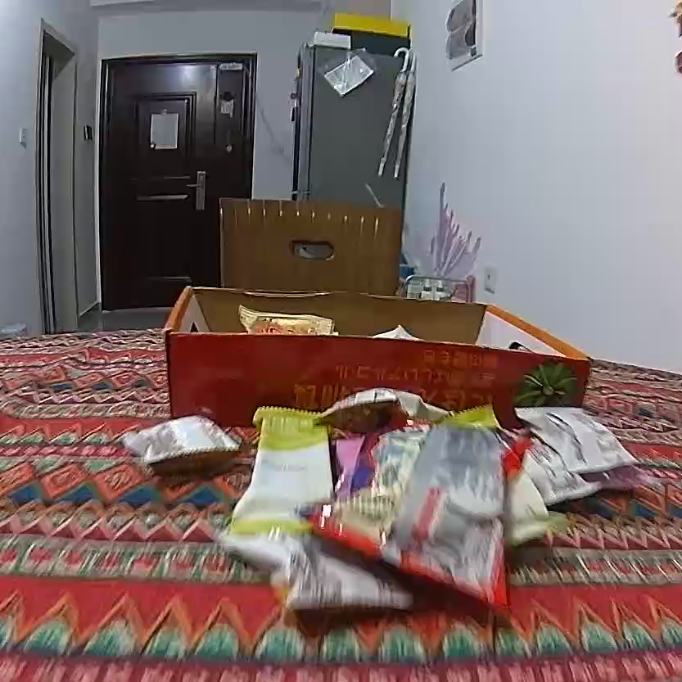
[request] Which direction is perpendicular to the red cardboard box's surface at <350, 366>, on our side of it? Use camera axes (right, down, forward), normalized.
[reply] (0.16, 0.27, -0.95)
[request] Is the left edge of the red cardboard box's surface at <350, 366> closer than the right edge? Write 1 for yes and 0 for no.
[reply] 1
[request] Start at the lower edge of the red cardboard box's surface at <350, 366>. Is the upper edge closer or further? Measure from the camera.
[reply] closer
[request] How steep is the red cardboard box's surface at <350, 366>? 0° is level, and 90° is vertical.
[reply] 89°
